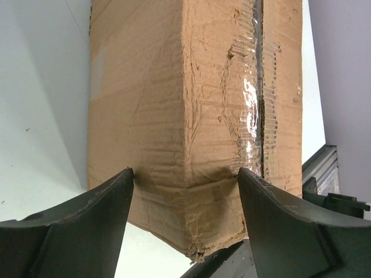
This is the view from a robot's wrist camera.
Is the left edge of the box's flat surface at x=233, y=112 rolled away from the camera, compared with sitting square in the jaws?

No

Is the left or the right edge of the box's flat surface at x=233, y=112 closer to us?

Left

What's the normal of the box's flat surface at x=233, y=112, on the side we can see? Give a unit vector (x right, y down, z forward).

(0.64, -0.02, -0.77)

